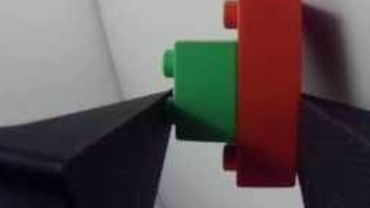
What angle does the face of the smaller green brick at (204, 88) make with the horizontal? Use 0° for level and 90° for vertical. 62°
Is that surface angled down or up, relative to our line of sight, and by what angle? 3° down
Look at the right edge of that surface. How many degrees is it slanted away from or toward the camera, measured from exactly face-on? 7° toward
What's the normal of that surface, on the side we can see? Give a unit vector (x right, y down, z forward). (-0.18, 0.10, -0.98)
